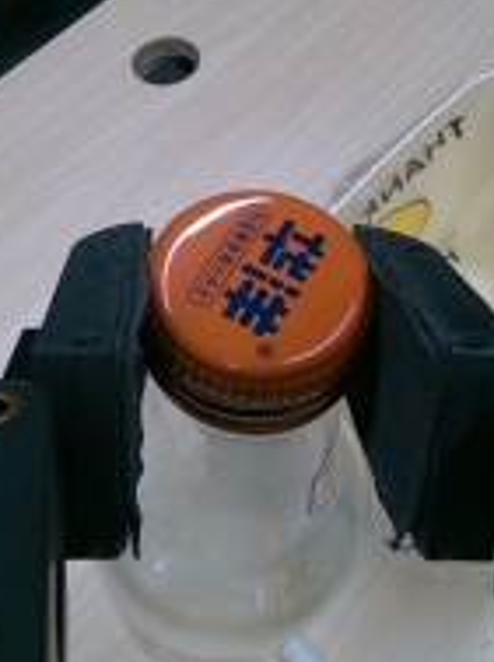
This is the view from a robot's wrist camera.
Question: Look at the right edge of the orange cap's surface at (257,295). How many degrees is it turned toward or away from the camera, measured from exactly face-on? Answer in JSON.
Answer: {"direction": "away", "degrees": 4}

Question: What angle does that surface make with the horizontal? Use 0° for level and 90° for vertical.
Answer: 6°

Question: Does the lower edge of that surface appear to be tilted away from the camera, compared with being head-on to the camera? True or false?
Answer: False

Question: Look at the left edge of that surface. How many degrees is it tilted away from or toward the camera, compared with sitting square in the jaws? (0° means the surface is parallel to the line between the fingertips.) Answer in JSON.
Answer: {"direction": "away", "degrees": 1}

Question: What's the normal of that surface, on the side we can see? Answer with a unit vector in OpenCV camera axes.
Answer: (0.05, -0.50, -0.87)

